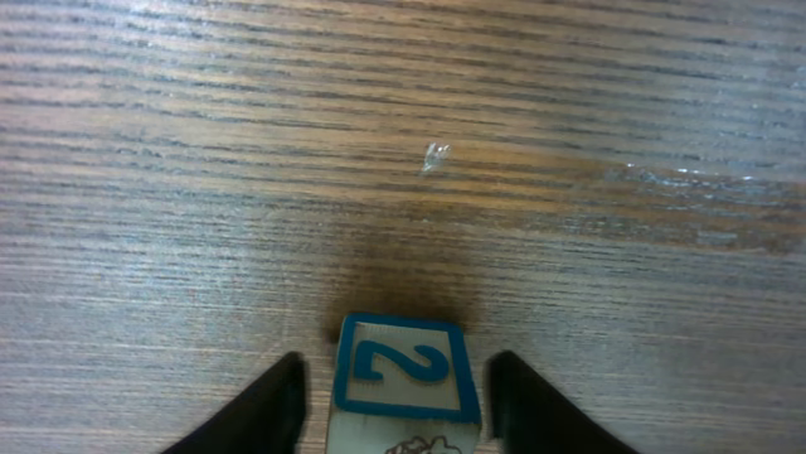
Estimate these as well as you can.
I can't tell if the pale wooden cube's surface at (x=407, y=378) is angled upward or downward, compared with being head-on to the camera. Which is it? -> upward
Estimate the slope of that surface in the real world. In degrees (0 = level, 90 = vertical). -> 86 degrees
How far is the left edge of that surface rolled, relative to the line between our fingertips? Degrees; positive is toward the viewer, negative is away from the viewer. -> 6
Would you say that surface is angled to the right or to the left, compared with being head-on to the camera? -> to the right
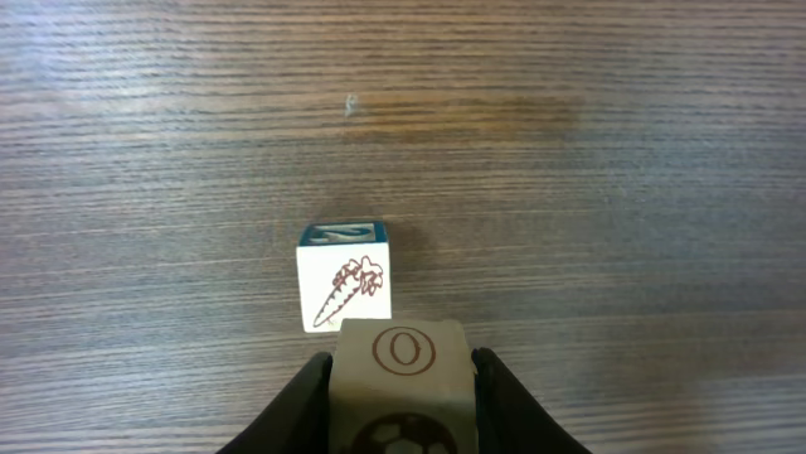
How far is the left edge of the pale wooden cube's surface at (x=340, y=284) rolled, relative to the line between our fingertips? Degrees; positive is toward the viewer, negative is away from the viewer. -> 4
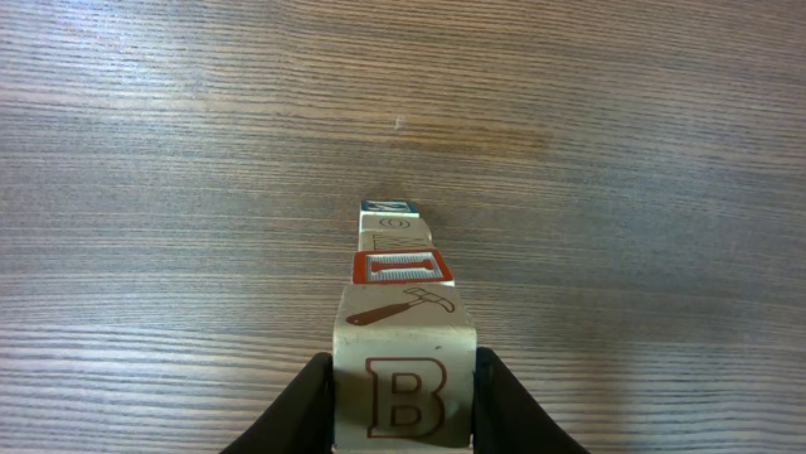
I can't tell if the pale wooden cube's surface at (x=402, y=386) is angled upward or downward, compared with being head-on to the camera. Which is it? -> downward
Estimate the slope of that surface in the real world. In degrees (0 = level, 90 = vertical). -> 9 degrees
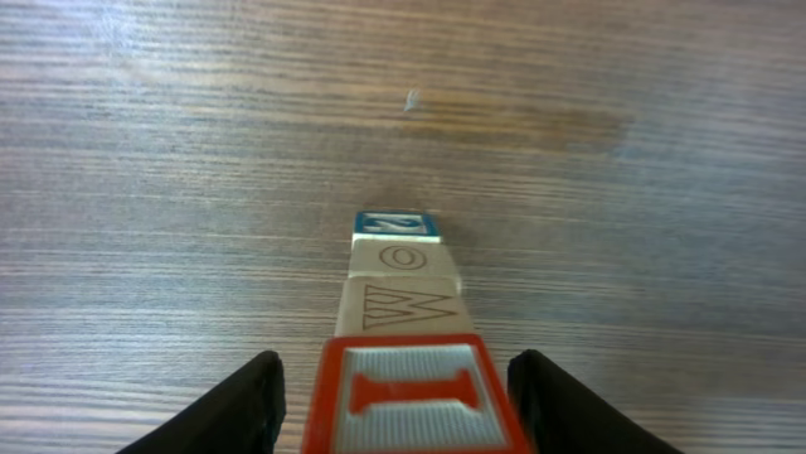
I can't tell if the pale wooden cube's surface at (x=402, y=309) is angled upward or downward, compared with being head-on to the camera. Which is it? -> upward
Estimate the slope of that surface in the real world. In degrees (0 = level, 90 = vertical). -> 88 degrees
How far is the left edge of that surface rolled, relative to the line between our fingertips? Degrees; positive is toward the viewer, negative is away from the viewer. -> 2
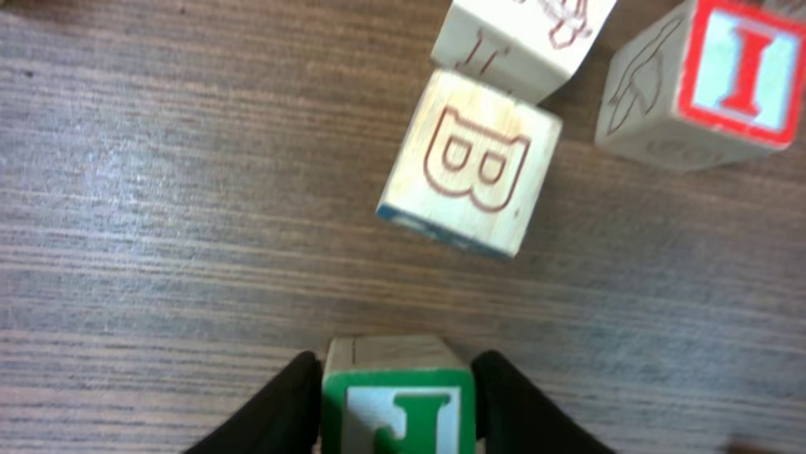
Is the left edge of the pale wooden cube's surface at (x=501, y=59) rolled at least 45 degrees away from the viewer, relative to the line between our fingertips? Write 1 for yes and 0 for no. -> 0
